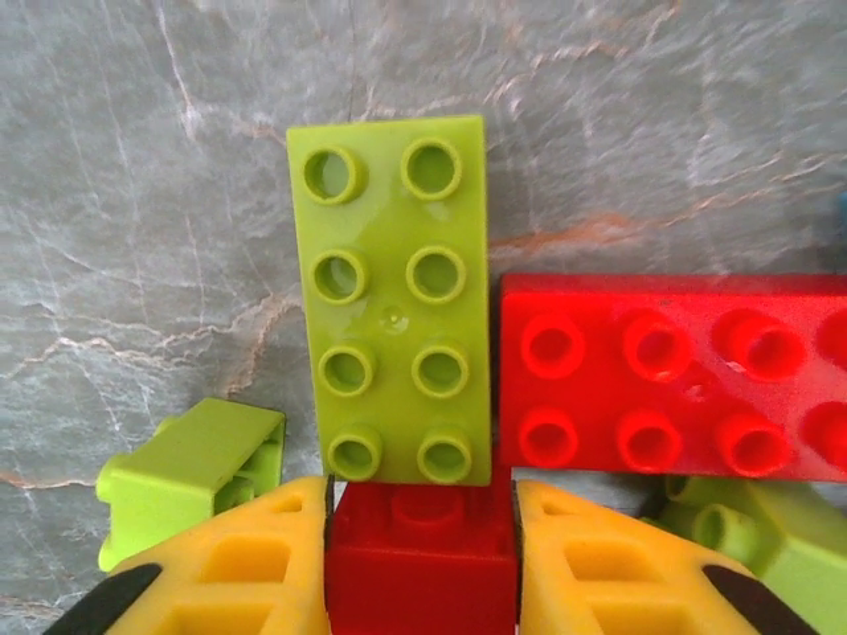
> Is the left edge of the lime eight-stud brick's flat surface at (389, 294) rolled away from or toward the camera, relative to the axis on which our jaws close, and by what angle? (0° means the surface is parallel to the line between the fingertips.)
6 degrees away.
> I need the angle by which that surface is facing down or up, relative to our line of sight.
11 degrees down.
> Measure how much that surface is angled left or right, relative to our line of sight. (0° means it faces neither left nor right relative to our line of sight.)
10 degrees left.
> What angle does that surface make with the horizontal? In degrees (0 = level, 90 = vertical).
2 degrees.
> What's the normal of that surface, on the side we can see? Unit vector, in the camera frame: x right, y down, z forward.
(-0.12, 0.24, -0.96)
